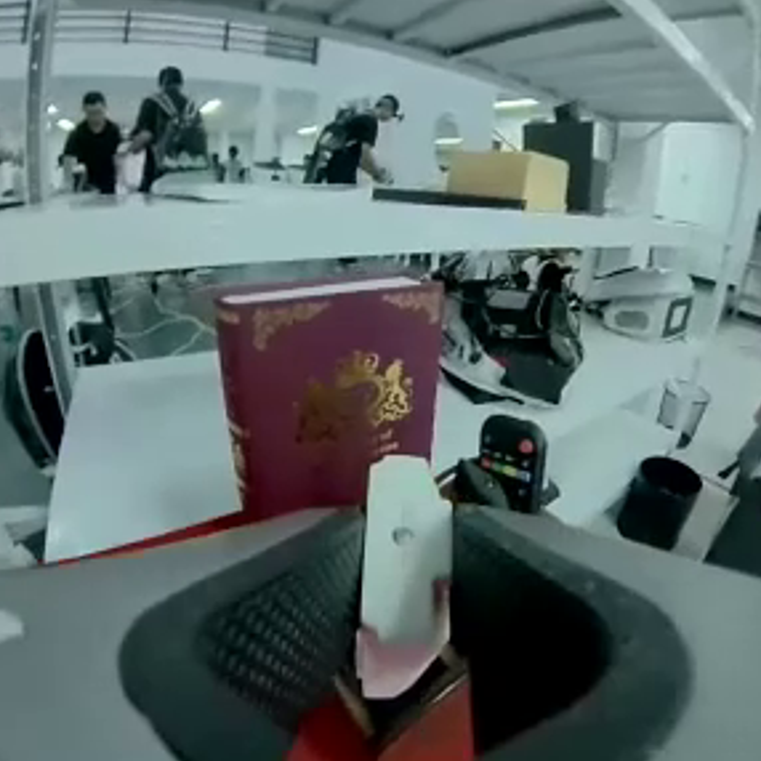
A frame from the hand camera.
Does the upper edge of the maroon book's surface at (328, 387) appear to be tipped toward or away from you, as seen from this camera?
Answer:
Toward.
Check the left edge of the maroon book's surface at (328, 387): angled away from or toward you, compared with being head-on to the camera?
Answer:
Toward.
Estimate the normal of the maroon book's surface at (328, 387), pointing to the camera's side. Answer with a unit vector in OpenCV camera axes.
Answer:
[0.49, 0.39, -0.78]
